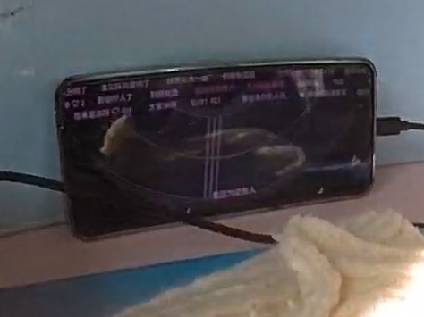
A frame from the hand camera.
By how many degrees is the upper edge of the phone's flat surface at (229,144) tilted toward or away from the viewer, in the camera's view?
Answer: toward the viewer by 6°
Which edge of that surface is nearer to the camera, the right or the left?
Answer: the left edge
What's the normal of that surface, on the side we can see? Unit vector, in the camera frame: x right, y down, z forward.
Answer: (0.34, 0.11, -0.94)
